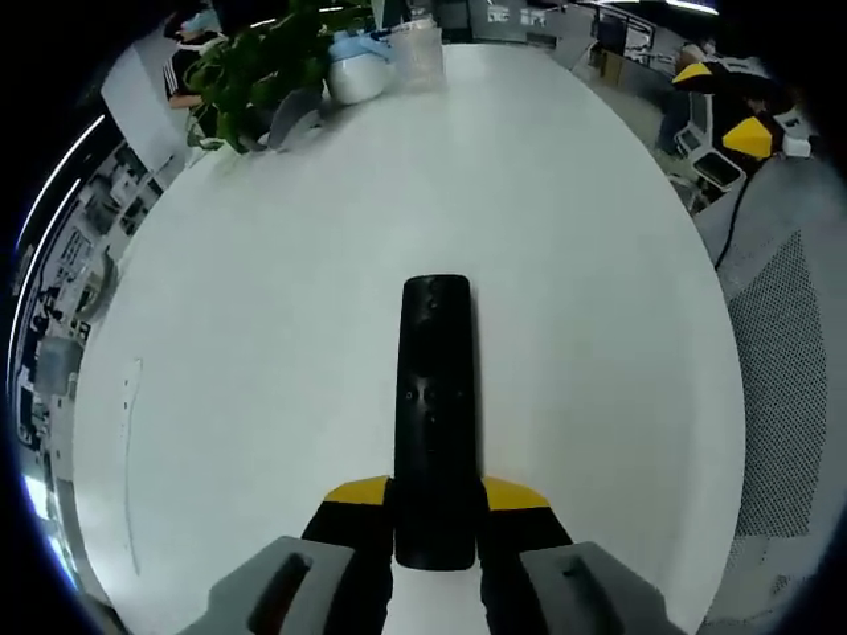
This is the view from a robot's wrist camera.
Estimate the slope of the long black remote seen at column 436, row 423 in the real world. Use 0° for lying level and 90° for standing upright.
0°
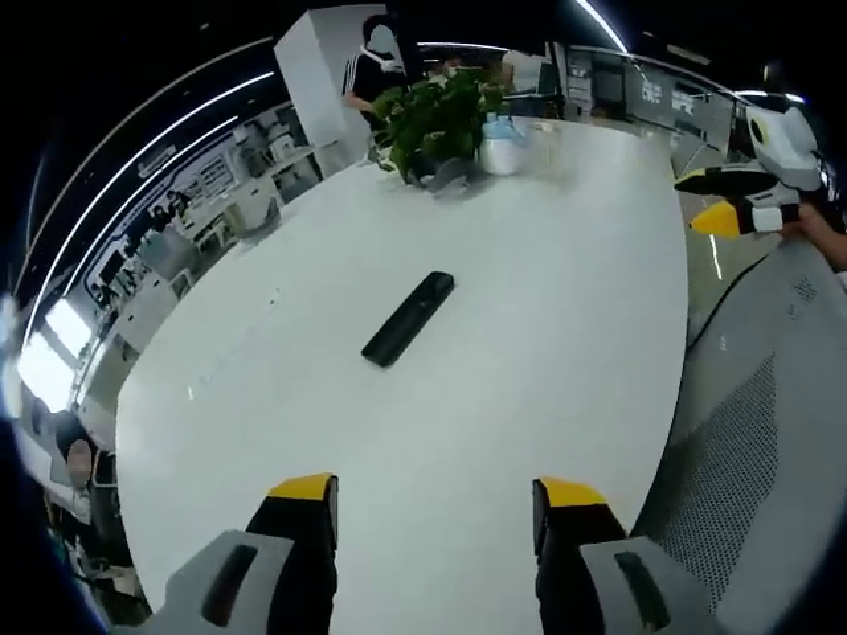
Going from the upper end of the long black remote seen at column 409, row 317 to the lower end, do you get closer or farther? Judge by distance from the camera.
closer
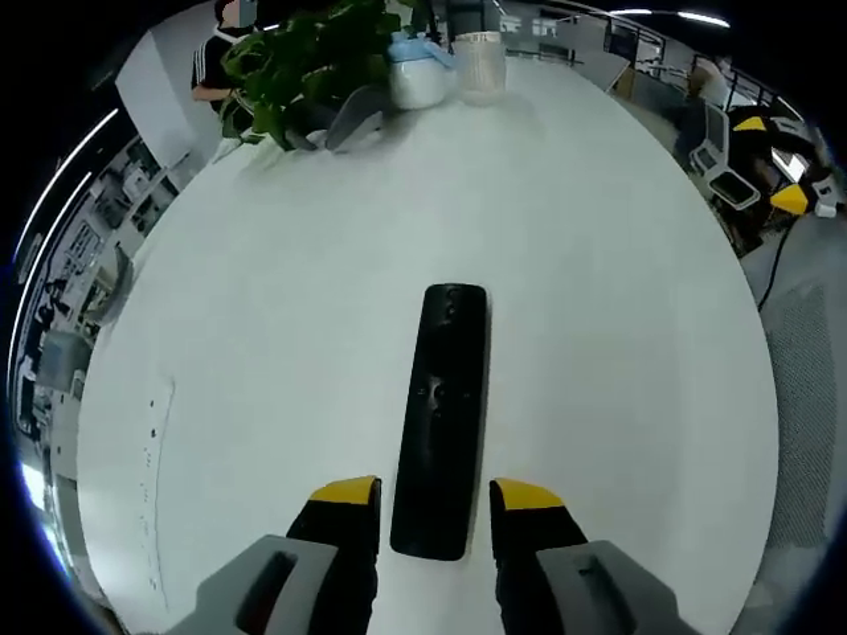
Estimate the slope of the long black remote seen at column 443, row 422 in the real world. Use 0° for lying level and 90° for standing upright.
0°
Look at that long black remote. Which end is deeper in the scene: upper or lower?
the upper end
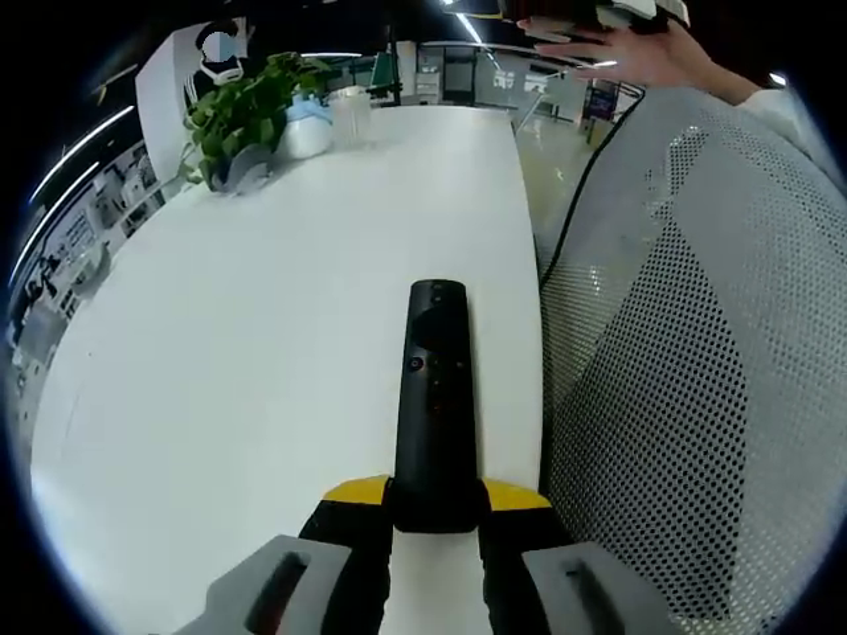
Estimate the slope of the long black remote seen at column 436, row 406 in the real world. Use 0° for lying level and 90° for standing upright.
3°
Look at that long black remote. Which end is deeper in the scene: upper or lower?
the upper end
